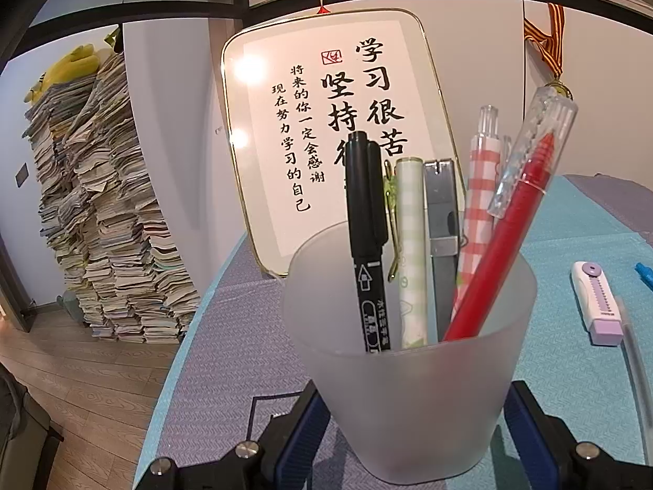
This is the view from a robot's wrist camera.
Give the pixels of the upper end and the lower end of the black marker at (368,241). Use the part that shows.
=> (364,130) and (376,352)
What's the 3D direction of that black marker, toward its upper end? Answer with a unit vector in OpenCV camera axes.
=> [-0.08, -0.99, -0.06]
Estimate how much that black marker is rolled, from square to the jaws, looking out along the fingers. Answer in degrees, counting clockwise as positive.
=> -3
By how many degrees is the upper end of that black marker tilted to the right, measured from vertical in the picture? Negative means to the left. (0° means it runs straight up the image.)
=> -3
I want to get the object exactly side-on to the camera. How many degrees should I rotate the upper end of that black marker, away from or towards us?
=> turn it 4° away from us
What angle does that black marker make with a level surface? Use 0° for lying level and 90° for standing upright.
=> 64°
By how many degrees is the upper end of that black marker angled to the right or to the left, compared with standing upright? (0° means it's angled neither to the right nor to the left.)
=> 6° right
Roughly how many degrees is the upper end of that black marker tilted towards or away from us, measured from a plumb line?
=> 26° away
